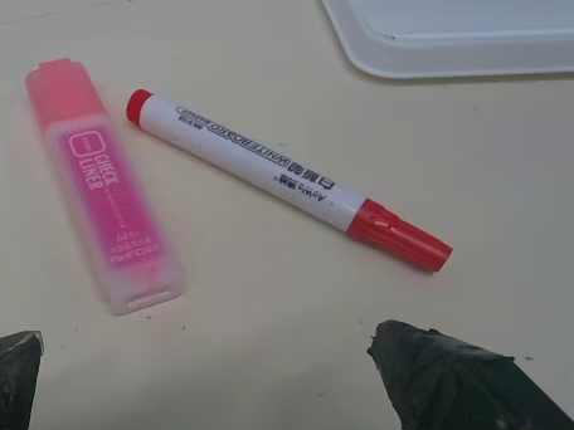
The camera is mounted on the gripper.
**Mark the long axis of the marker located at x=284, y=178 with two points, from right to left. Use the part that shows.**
x=445, y=262 and x=129, y=100

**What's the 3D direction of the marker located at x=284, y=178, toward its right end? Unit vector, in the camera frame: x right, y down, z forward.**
x=0.87, y=0.48, z=-0.13

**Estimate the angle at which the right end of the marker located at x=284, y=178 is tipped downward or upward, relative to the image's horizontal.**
downward by 27 degrees

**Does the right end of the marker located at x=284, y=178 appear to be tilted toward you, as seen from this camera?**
yes

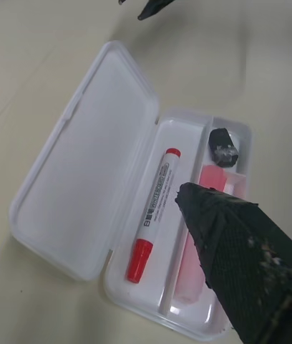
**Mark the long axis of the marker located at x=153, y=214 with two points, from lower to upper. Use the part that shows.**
x=131, y=281 and x=174, y=148

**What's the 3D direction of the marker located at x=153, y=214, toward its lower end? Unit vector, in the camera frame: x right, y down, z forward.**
x=-0.27, y=0.78, z=-0.56

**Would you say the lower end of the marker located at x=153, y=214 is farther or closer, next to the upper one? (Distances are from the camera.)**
closer

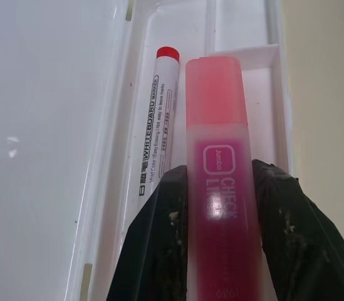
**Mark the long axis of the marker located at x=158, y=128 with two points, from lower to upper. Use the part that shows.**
x=148, y=206 and x=169, y=46

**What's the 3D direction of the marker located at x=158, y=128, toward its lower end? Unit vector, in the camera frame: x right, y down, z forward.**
x=-0.10, y=0.94, z=-0.34

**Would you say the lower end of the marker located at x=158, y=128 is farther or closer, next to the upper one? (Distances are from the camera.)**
closer

